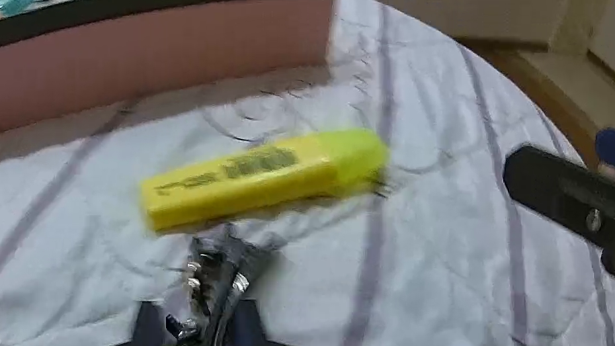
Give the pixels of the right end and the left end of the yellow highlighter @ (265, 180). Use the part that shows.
(389, 150) and (141, 211)
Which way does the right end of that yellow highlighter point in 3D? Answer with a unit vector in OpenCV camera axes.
(0.88, -0.22, 0.41)
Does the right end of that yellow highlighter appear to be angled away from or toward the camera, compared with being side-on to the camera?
away from the camera
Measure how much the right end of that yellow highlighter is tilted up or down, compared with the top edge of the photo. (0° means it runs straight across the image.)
up by 14°
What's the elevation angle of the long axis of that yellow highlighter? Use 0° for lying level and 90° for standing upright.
2°
